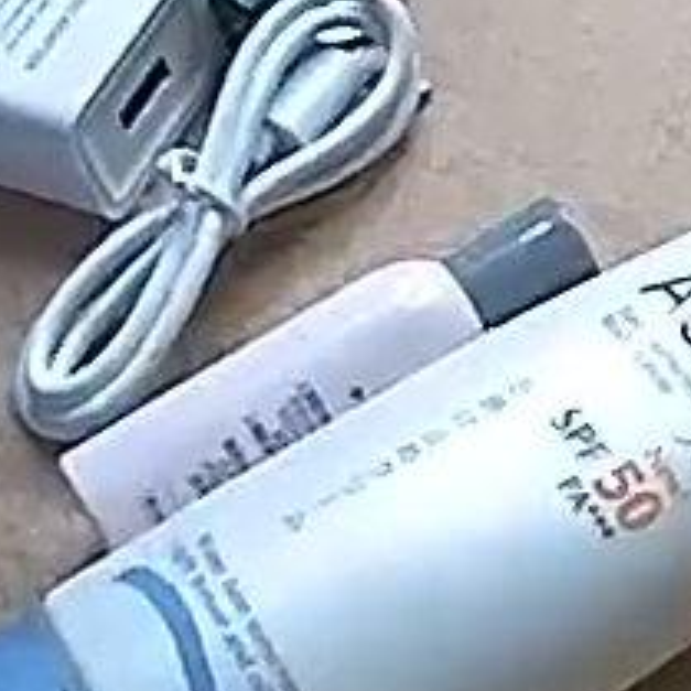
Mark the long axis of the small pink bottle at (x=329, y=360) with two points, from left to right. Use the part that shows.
(x=76, y=495) and (x=583, y=225)
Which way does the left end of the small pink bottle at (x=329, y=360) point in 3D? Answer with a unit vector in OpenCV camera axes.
[-0.88, 0.46, -0.13]
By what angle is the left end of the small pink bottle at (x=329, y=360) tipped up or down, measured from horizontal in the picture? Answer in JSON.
{"direction": "down", "degrees": 28}
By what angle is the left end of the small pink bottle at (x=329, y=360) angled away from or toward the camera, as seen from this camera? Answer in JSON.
{"direction": "toward", "degrees": 7}
